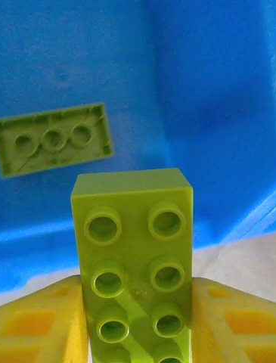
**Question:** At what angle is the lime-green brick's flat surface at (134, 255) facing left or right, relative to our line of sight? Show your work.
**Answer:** Normal (right, down, forward): [0.07, 0.25, -0.97]
Result: 4° right

